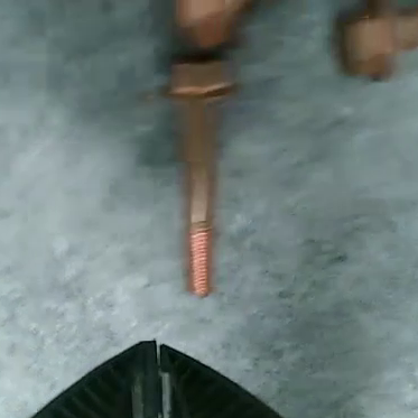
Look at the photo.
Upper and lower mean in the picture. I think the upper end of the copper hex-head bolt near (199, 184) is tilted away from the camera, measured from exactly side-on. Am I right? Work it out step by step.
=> Ends: upper (198, 62); lower (200, 296)
Axis, lower to upper (right, down, forward): x=0.00, y=-0.87, z=-0.49
Result: no
